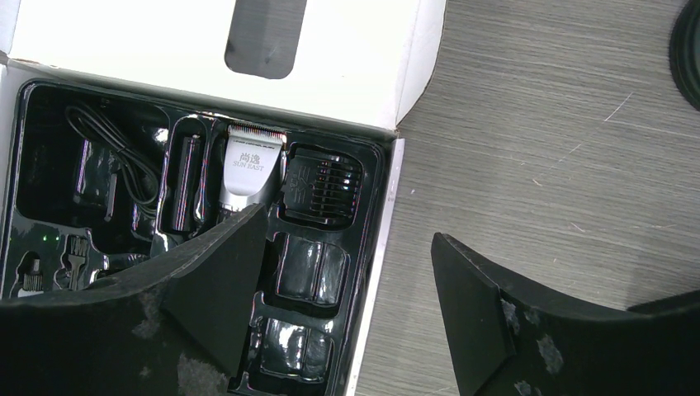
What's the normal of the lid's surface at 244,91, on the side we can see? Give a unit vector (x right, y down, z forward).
x=-0.06, y=0.02, z=-1.00
